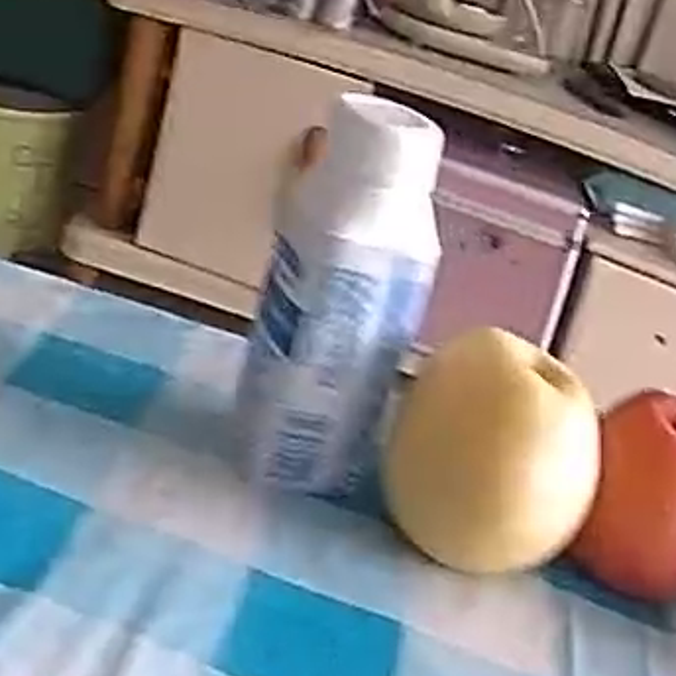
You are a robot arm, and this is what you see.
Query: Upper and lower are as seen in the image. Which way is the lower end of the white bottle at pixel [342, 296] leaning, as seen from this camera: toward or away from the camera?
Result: away from the camera
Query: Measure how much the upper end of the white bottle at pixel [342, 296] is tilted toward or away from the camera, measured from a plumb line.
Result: away from the camera by 3°
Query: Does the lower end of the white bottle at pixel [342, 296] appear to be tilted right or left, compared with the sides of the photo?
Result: left
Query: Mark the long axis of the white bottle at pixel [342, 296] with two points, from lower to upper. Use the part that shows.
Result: [284, 490] and [389, 100]
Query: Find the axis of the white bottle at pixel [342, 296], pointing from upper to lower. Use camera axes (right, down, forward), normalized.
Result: x=-0.28, y=0.91, z=0.31
